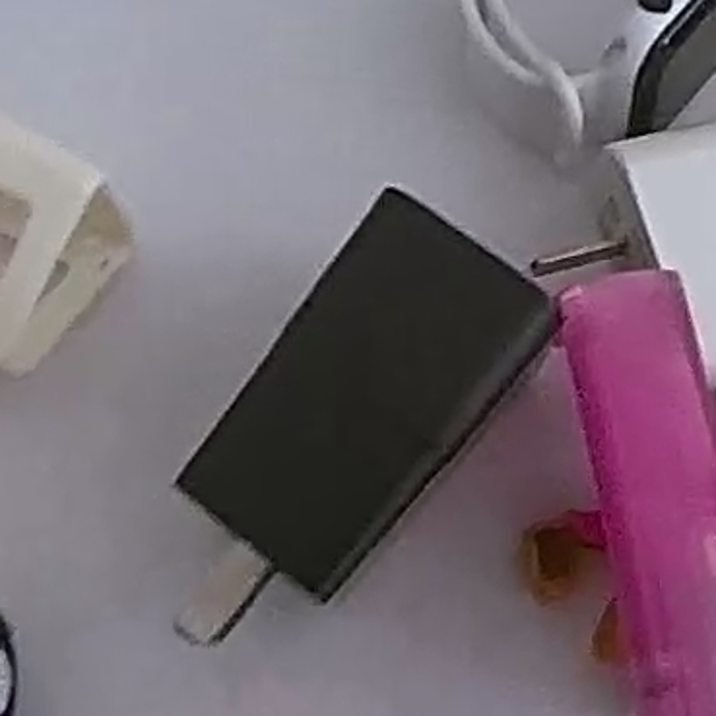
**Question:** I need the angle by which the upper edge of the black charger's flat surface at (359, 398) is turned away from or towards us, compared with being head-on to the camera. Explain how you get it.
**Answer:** Normal (right, down, forward): [-0.08, -0.17, -0.98]
Result: 8° away from us.

